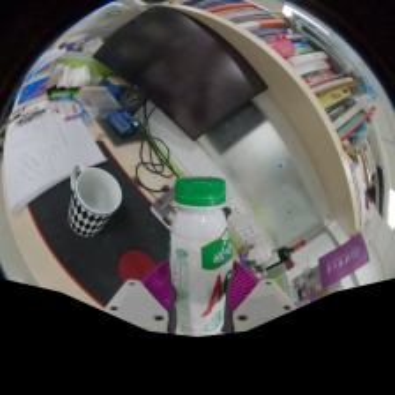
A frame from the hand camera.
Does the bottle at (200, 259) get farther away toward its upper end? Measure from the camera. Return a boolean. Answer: false
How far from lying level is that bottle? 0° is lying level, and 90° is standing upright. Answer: 35 degrees
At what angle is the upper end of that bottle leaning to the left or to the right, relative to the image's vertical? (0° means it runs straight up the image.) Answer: 1 degree right
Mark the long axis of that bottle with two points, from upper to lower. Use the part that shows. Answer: (202, 178) and (198, 335)
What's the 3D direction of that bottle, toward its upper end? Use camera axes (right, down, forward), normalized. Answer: (0.01, -1.00, -0.07)
